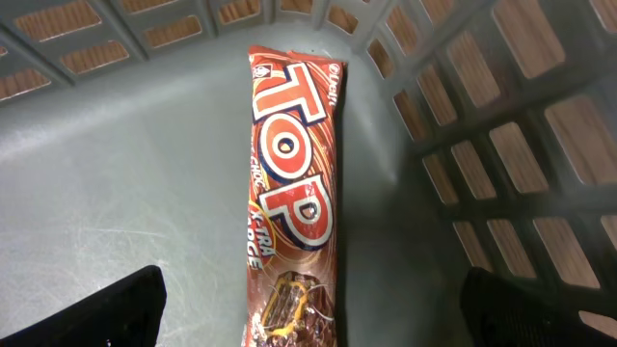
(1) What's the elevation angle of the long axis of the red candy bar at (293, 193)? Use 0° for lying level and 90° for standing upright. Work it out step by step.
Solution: Ends: lower (289, 346); upper (298, 48)
Axis, upper to lower (right, down, forward): x=-0.02, y=0.99, z=-0.14
Up: x=0.09, y=-0.10, z=-0.99
Result: 2 degrees.
